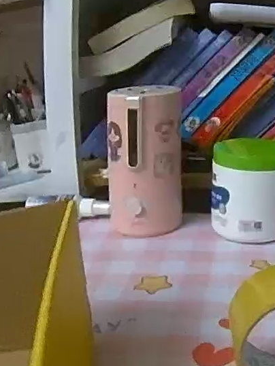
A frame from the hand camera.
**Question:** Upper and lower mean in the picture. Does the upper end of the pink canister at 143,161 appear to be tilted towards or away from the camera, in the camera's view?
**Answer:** Towards.

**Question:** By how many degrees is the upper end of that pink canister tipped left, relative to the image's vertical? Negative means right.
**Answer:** 1

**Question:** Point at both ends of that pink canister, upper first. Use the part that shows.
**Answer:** 143,86 and 146,236

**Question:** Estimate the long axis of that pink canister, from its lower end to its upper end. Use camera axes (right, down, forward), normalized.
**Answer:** (-0.06, -0.95, -0.30)

